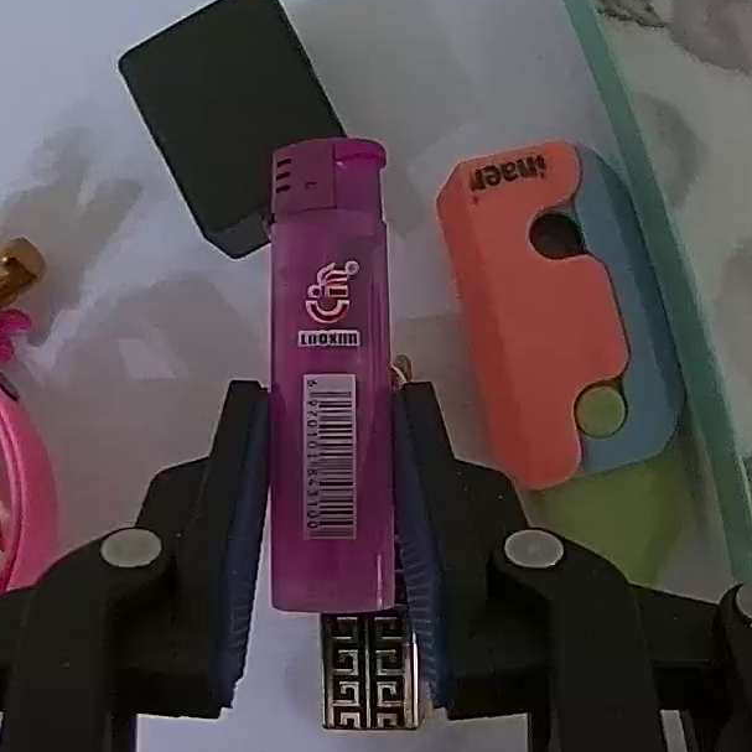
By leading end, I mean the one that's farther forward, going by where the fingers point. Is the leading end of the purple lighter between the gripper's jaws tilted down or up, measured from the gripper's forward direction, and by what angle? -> Up by 51°.
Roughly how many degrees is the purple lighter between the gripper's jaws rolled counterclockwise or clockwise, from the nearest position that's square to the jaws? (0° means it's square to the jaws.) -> 0°.
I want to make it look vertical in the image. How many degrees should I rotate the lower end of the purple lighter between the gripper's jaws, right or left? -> 0°.
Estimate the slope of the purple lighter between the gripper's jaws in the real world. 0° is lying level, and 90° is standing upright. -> 4°.
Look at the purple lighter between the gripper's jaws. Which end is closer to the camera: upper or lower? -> Lower.
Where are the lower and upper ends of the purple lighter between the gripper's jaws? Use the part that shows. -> (333, 613) and (330, 137)
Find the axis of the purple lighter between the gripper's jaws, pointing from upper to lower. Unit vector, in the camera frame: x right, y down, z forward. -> [0.02, 0.98, -0.19]
